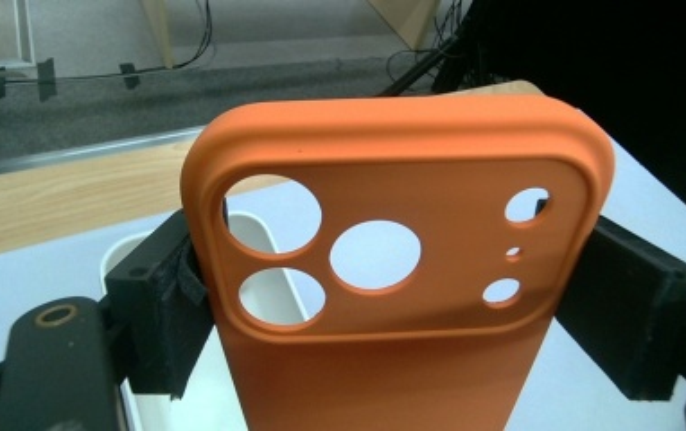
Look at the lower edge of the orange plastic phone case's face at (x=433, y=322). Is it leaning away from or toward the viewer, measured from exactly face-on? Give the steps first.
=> Normal (right, down, forward): (0.05, 0.49, -0.87)
Result: away from the viewer
